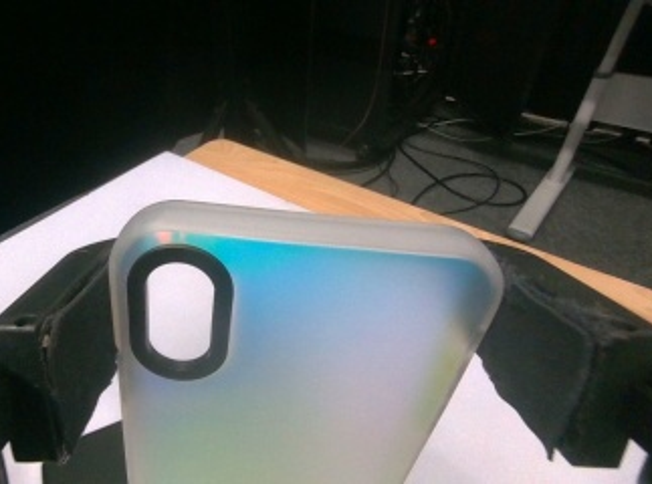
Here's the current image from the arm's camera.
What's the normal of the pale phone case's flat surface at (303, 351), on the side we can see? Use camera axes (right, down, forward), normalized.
x=0.15, y=0.45, z=-0.88

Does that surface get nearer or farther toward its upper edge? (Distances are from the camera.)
Nearer

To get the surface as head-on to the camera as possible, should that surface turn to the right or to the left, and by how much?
Turn it left by 7°

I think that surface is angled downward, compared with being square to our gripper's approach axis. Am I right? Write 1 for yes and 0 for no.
1

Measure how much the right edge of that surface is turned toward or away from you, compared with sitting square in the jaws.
Toward by 1°

